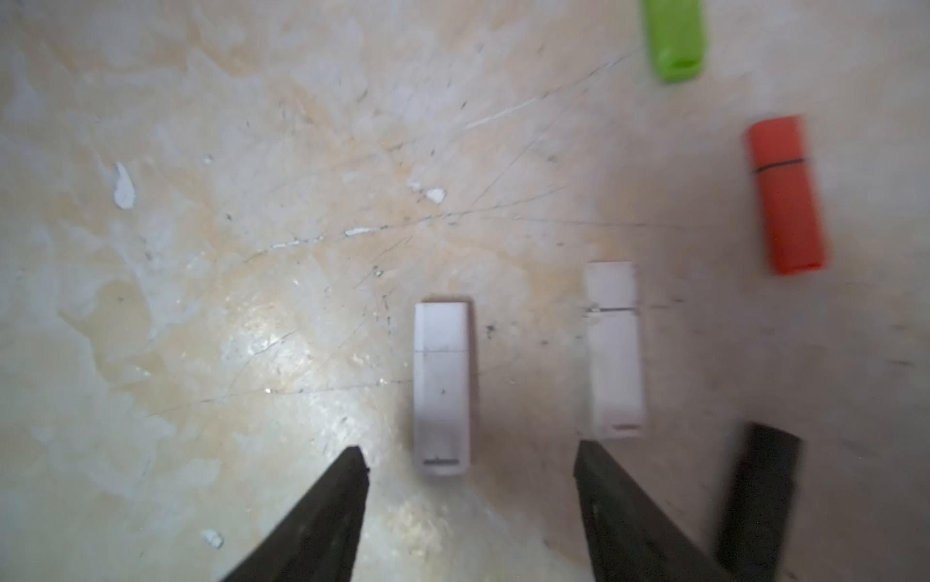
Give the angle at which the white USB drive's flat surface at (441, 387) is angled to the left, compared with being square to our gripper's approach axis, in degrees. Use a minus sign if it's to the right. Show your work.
Normal (right, down, forward): (0.07, -0.03, -1.00)
Fingers: (0.02, -0.46, 0.89)
Result: -6

